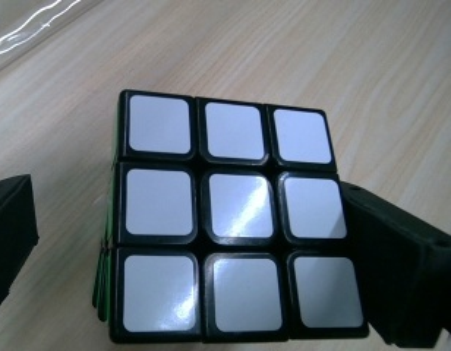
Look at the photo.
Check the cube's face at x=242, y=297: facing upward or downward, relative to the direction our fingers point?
upward
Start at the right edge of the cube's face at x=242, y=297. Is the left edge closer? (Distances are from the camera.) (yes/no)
yes
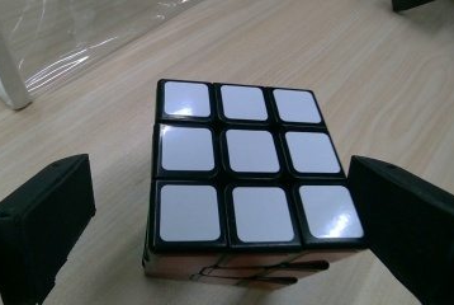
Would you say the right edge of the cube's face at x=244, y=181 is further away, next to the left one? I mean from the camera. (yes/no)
yes
